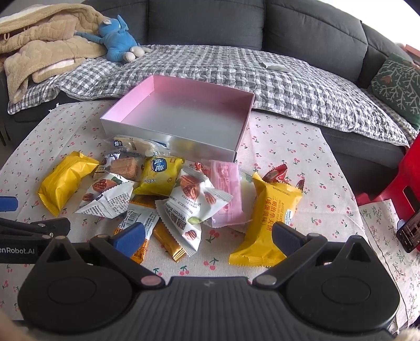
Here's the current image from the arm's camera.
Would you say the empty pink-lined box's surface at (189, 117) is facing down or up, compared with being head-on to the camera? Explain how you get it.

Normal (right, down, forward): x=0.07, y=-0.62, z=-0.78
Result: Up

